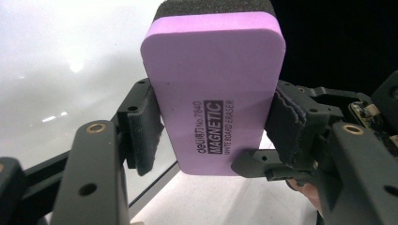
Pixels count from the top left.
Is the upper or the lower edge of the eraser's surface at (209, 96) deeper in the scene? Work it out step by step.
Normal (right, down, forward): x=-0.09, y=0.63, z=-0.77
Result: lower
